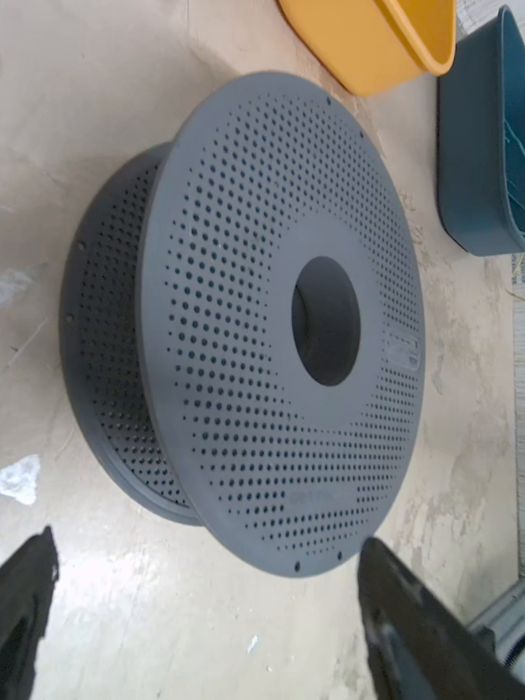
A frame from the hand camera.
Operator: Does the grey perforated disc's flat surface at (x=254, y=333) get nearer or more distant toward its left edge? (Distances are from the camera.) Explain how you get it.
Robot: Normal (right, down, forward): [0.74, -0.03, -0.67]
Result: Nearer
